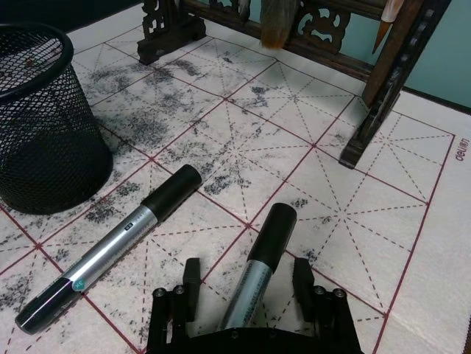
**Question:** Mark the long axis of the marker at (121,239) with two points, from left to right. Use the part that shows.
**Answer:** (22,329) and (196,171)

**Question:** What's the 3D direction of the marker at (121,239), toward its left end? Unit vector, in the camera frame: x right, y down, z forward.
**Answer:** (-0.60, 0.62, -0.50)

